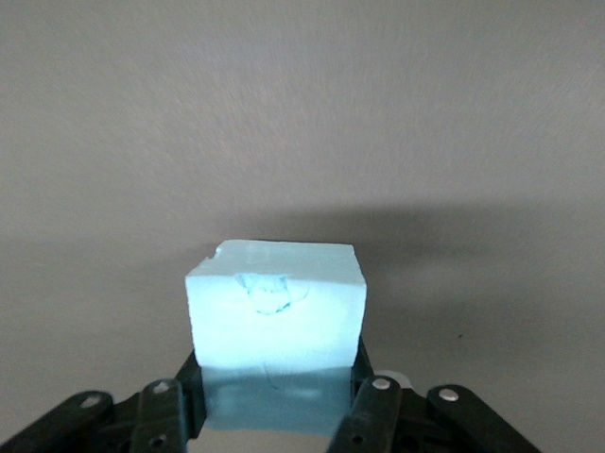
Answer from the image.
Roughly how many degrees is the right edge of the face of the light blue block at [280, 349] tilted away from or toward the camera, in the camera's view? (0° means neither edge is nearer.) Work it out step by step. Normal (right, down, forward): x=-0.02, y=0.25, z=-0.97
Result: toward by 5°
